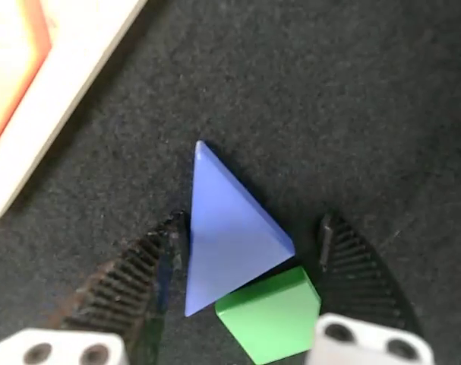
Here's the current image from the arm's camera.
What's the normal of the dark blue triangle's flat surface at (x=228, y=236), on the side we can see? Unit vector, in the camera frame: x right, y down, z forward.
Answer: [-0.11, 0.46, -0.88]
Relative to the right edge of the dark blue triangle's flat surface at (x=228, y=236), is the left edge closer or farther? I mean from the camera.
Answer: farther
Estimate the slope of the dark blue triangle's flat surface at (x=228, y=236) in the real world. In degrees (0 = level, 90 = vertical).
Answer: 7°
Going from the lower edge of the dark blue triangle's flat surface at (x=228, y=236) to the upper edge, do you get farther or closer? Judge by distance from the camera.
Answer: closer
